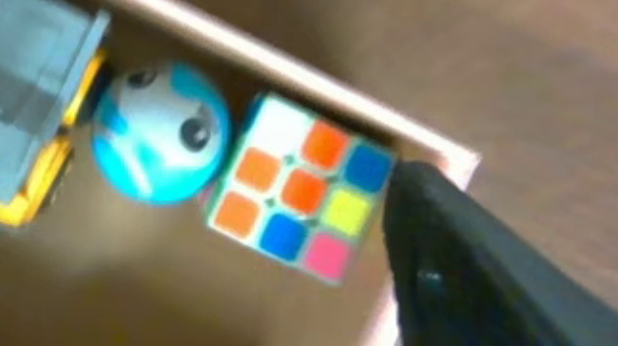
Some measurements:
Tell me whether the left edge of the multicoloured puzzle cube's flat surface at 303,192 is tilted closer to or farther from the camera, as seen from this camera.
closer
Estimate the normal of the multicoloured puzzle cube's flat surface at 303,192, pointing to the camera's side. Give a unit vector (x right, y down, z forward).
x=0.25, y=0.16, z=-0.95
